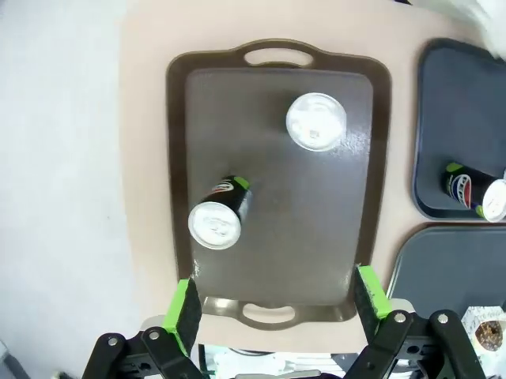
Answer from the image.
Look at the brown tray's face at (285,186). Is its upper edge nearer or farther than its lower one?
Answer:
Nearer.
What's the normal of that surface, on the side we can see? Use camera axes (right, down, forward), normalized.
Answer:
x=-0.10, y=0.28, z=-0.96
